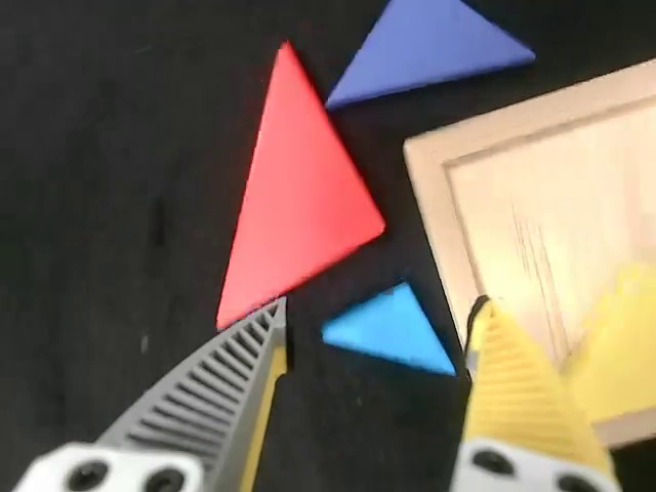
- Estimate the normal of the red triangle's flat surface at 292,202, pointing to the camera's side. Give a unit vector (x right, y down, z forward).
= (-0.06, 0.18, -0.98)
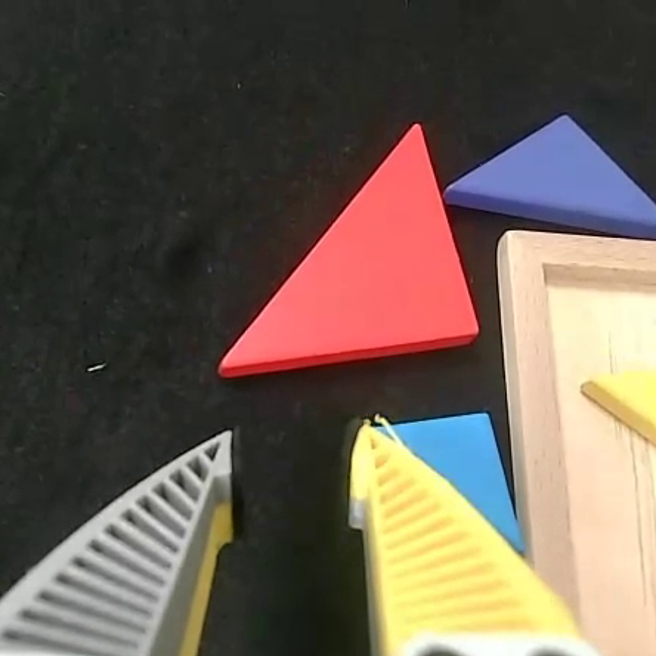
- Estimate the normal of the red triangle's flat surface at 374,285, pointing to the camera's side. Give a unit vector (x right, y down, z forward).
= (0.12, -0.35, -0.93)
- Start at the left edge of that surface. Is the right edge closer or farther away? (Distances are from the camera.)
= Farther away.
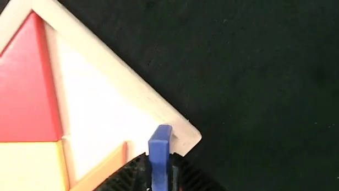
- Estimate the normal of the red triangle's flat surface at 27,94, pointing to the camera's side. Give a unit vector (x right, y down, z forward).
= (0.01, 0.17, -0.99)
